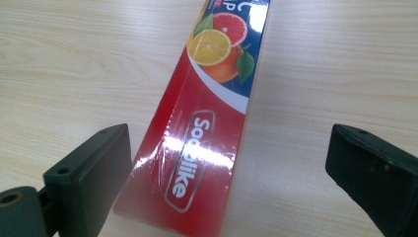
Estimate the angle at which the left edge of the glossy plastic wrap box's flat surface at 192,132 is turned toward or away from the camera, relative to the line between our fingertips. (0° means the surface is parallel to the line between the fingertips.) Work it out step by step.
Normal (right, down, forward): [-0.07, -0.44, -0.89]
Line between the fingertips: [1.00, 0.01, 0.01]
Result: 5 degrees away.
